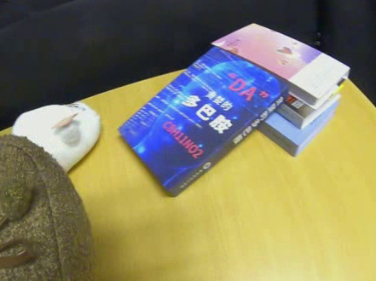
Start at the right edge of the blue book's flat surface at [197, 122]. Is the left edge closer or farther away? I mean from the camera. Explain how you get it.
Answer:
Normal (right, down, forward): [-0.31, -0.47, -0.83]
Result: farther away
